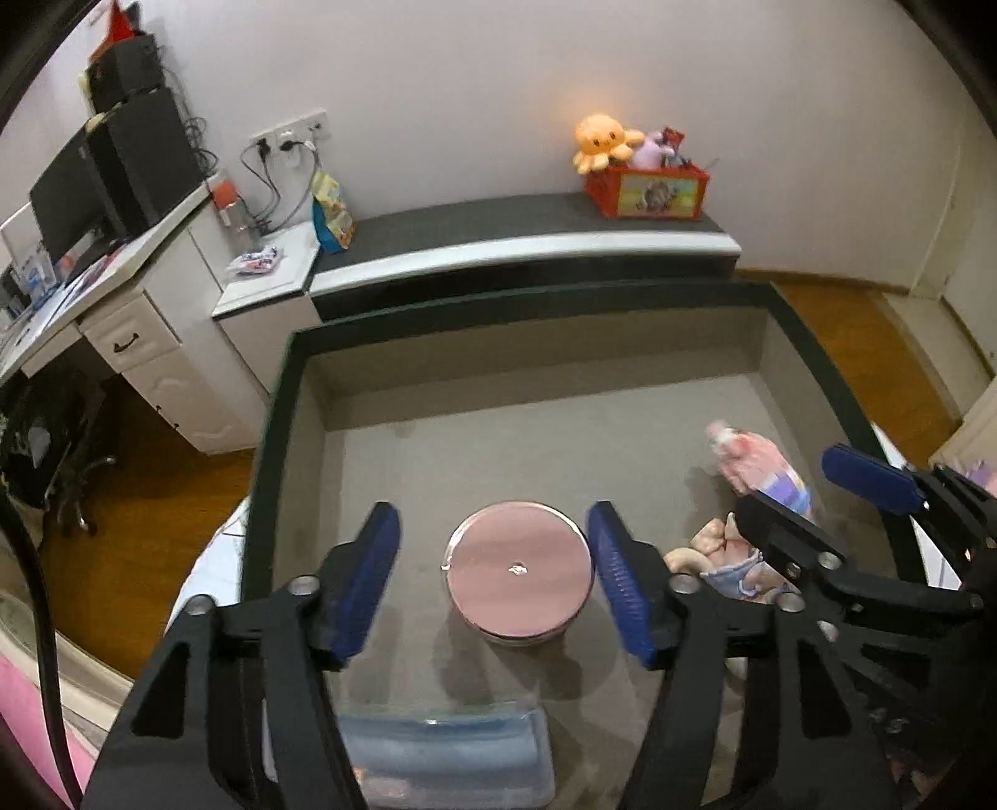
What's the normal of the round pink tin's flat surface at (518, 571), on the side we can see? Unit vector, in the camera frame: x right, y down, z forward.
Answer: x=-0.07, y=-0.59, z=-0.80
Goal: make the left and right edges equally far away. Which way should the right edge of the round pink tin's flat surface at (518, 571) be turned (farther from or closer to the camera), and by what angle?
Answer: turn it 1 degree farther from the camera
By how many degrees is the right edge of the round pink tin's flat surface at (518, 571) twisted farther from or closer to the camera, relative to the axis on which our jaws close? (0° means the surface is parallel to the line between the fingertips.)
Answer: 6 degrees closer to the camera
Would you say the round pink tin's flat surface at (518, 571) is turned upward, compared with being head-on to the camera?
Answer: yes
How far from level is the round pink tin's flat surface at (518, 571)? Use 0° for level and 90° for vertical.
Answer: 1 degree
